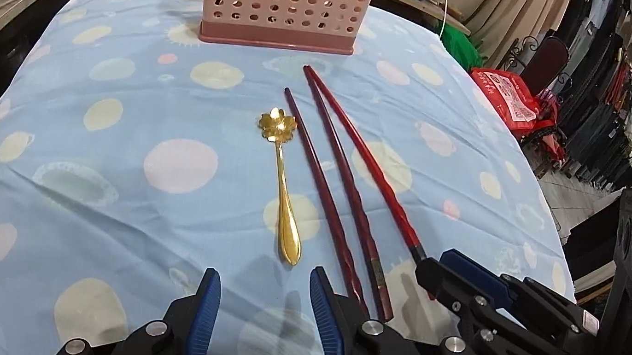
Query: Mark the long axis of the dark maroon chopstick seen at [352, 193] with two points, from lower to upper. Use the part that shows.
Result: [386, 321] and [305, 68]
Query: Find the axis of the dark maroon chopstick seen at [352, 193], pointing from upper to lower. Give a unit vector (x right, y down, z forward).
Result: [0.22, 0.81, -0.54]
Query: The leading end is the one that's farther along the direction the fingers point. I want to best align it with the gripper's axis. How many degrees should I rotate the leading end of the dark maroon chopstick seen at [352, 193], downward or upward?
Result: turn it 44° down
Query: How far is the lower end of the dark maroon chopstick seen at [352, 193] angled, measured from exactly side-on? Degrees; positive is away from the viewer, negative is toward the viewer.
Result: -35
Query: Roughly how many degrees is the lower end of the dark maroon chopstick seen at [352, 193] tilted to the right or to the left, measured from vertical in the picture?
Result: 18° right
